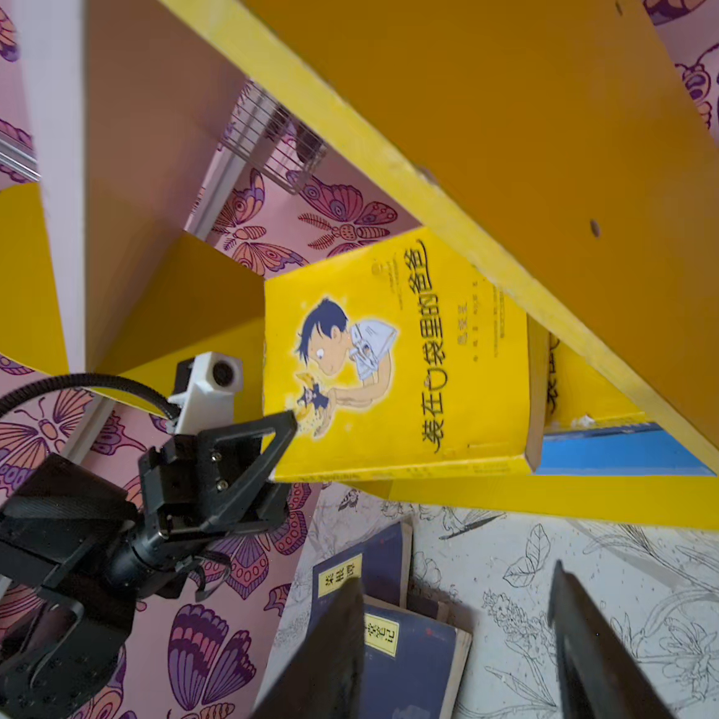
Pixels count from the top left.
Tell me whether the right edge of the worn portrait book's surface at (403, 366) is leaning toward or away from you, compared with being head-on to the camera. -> toward
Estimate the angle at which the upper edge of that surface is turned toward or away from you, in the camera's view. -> 12° away
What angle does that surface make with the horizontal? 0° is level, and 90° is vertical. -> 26°
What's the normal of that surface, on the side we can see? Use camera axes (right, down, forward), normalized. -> [-0.70, -0.17, -0.69]
